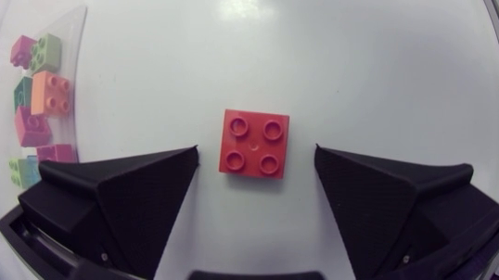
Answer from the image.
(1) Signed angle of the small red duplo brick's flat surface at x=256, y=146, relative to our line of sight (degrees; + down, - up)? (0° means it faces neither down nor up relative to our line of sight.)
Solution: 6
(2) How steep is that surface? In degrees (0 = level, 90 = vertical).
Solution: 1°
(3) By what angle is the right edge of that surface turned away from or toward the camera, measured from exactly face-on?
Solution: 0°
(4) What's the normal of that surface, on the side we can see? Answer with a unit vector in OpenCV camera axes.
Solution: [-0.04, 0.07, -1.00]
